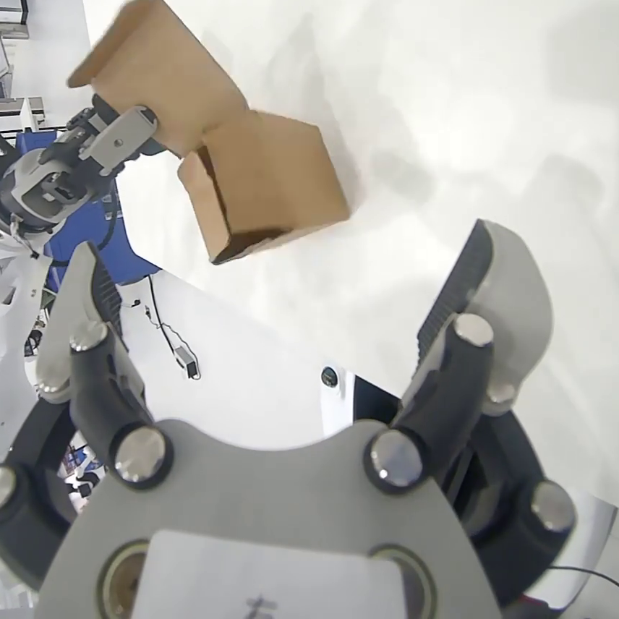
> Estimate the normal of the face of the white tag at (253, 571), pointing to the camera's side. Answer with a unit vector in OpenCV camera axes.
x=0.10, y=-0.65, z=-0.75
